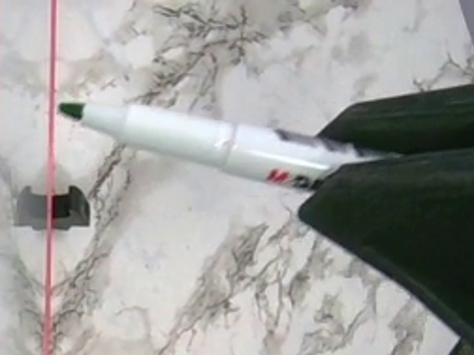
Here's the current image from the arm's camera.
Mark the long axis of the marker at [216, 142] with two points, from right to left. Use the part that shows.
[385, 177] and [58, 109]
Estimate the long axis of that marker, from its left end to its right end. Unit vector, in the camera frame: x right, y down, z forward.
x=0.96, y=0.25, z=0.10
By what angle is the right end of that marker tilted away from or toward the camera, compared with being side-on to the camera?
4° away.
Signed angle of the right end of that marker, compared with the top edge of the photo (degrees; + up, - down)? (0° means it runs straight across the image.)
-12
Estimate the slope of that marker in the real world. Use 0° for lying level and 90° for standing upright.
36°.
